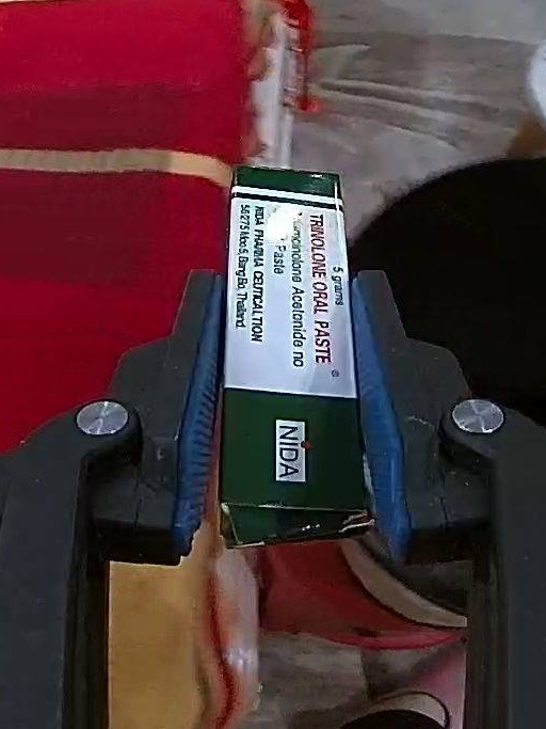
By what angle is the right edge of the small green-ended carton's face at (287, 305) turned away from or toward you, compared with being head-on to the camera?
8 degrees away

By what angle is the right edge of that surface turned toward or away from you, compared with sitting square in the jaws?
5 degrees away

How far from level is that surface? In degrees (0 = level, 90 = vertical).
10 degrees

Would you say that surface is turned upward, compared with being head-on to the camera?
yes

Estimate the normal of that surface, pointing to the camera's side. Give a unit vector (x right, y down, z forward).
[0.10, -0.48, -0.87]

